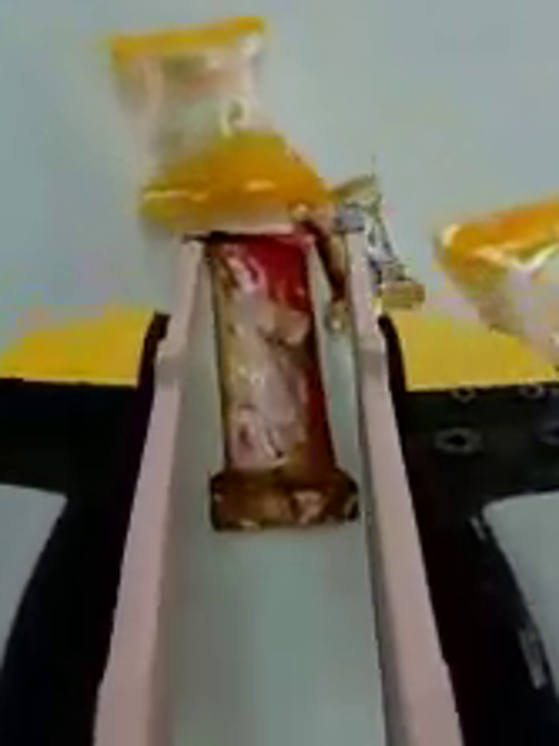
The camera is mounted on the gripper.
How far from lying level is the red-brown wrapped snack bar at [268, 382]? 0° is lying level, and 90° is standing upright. 3°.
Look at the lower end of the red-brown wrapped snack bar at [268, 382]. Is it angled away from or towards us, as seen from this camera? Towards us.
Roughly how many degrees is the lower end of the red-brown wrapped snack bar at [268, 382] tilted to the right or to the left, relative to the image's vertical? 7° to the right.
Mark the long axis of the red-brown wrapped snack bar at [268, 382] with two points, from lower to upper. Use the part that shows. [288, 529] and [250, 231]
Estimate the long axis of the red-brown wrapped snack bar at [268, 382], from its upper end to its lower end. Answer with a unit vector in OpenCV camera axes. [0.12, 0.98, -0.14]
